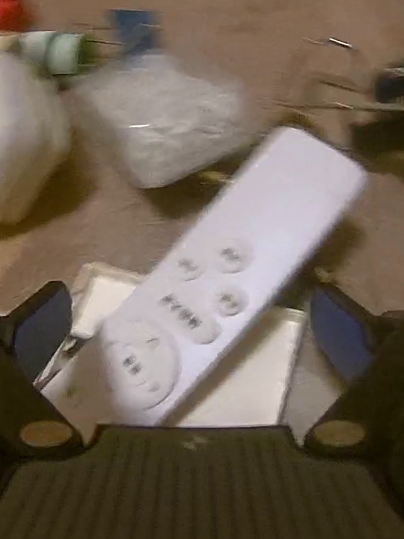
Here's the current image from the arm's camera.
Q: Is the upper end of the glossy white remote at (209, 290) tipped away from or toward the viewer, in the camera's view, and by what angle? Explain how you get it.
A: Ends: upper (329, 141); lower (82, 432)
Axis, lower to upper (right, down, forward): [0.64, -0.76, 0.08]
Result: 4 deg away.
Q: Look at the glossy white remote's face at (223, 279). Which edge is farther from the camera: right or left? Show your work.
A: Normal (right, down, forward): [-0.18, -0.26, -0.95]
Result: Left.
